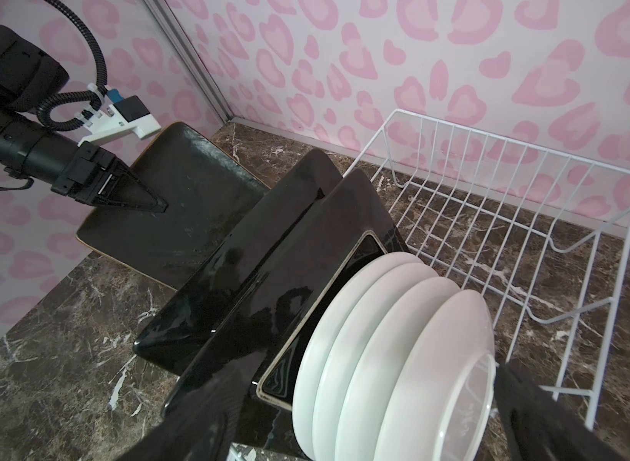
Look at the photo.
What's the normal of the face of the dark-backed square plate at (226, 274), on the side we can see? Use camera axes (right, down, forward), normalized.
x=0.24, y=-0.10, z=-0.97
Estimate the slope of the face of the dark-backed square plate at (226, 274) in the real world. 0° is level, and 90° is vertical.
42 deg.
